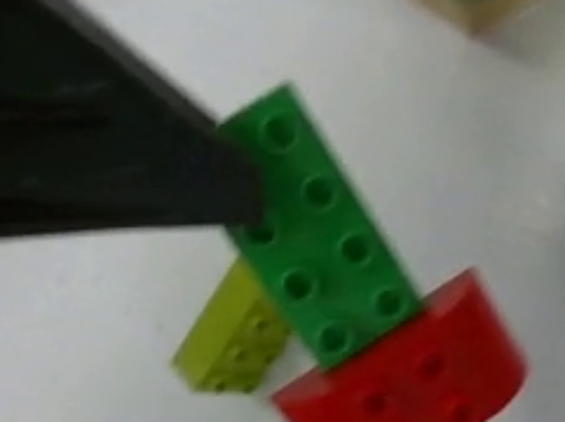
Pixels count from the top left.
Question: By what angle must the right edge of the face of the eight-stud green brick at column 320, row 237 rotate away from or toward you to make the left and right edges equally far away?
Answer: Turn it toward me by 6 degrees

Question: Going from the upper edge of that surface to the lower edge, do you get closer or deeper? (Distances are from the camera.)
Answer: Deeper

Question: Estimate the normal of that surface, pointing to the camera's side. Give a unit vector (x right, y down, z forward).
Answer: [0.07, 0.16, -0.98]

